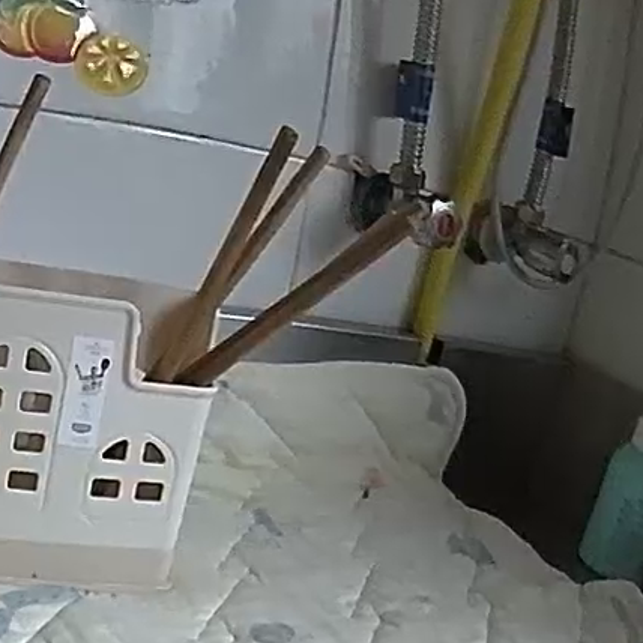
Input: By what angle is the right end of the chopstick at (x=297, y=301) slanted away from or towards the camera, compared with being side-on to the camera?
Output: Towards the camera by 17°.
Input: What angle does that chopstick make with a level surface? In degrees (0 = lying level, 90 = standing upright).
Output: 50°.
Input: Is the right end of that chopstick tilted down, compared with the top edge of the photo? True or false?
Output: False.
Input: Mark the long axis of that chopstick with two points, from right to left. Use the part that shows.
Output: (x=414, y=214) and (x=179, y=389)
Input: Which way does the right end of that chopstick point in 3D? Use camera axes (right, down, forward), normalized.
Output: x=0.78, y=-0.56, z=-0.28
